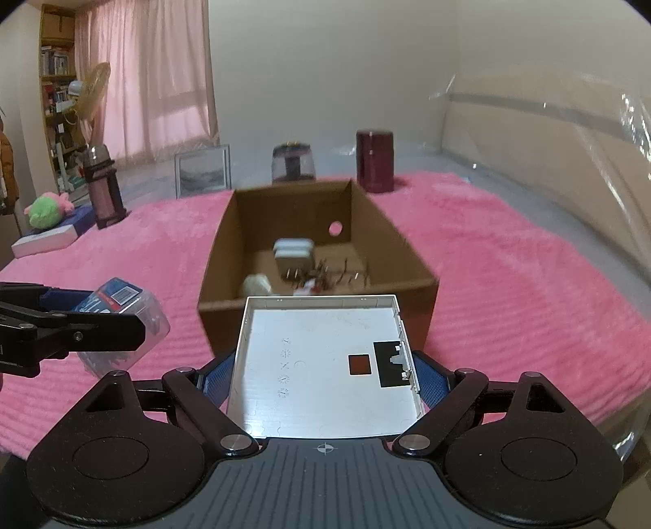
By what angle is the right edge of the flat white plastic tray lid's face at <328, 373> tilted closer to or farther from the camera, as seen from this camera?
Farther by 1°

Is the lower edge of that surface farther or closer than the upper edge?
Closer

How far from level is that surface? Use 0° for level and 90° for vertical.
9°

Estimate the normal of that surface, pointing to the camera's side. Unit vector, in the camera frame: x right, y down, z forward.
x=0.01, y=-0.77, z=-0.64

